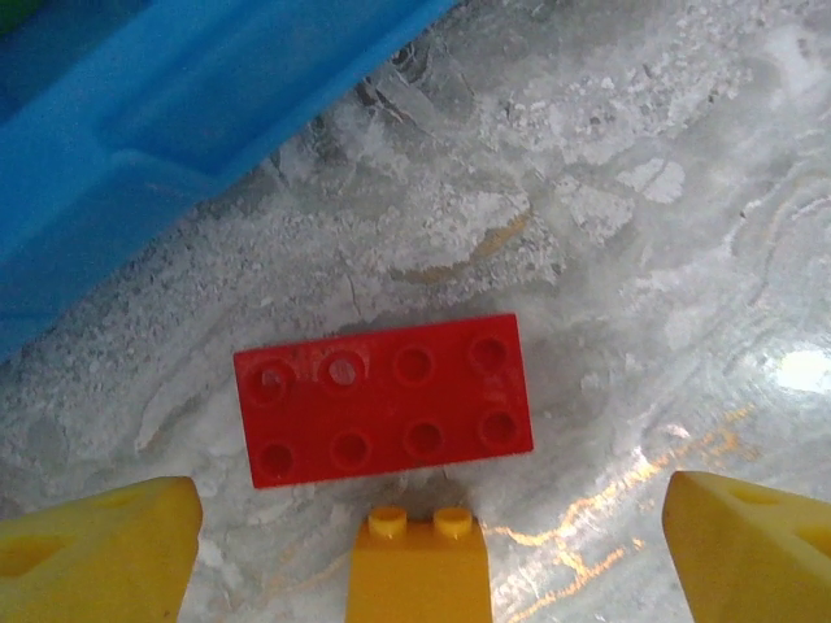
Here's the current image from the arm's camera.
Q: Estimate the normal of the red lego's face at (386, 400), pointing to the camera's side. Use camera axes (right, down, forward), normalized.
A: (-0.01, 0.05, -1.00)
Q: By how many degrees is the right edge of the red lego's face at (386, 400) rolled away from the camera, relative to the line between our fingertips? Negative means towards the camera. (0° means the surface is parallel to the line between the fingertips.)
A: 1
